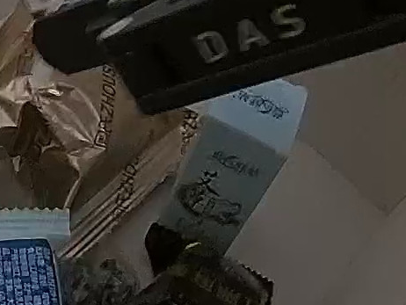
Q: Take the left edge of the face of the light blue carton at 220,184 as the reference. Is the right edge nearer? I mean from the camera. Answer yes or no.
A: Yes
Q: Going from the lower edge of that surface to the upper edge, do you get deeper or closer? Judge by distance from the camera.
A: Closer
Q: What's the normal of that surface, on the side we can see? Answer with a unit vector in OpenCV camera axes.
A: (-0.25, 0.66, -0.71)
